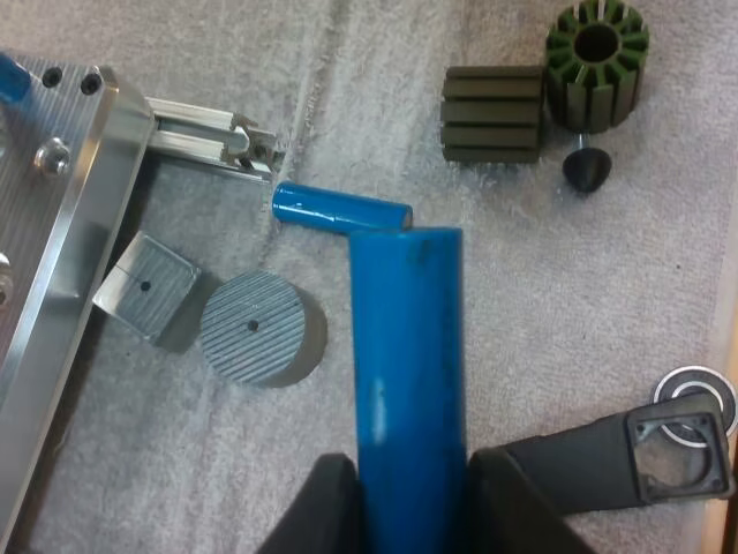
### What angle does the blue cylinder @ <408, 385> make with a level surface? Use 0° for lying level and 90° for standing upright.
19°

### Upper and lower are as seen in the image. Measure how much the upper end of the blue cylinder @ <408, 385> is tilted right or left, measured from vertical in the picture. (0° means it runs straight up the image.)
1° left

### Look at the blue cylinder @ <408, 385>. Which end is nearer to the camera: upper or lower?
The upper end

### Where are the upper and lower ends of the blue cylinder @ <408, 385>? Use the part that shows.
<405, 229> and <411, 553>

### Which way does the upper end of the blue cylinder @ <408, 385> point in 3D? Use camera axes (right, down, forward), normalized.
x=-0.02, y=-0.99, z=-0.10

